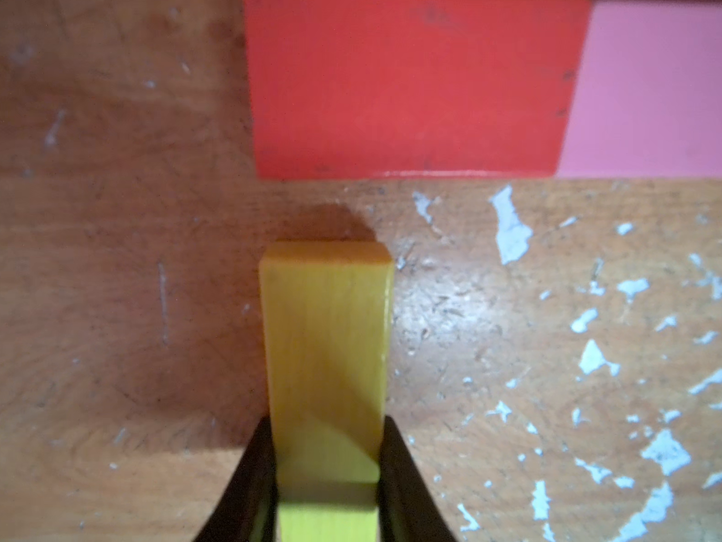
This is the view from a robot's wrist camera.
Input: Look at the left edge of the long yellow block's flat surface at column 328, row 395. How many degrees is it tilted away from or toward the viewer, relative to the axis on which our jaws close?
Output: 2° away from the viewer.
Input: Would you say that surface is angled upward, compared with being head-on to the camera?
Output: Nope.
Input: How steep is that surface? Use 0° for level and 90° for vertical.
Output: 6°.
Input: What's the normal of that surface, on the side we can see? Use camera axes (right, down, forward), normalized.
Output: [0.07, 0.34, -0.94]
